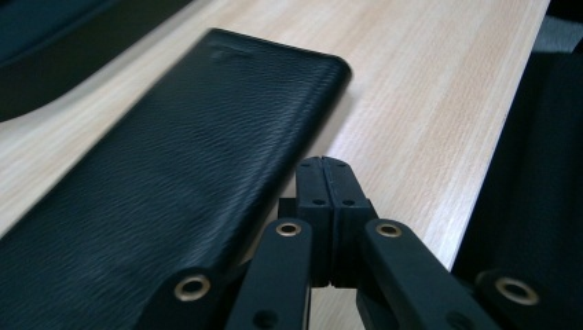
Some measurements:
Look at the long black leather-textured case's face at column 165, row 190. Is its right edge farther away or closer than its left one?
Closer.
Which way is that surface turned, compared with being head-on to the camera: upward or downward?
Up.
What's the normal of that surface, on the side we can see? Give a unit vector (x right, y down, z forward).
(-0.10, -0.51, -0.85)
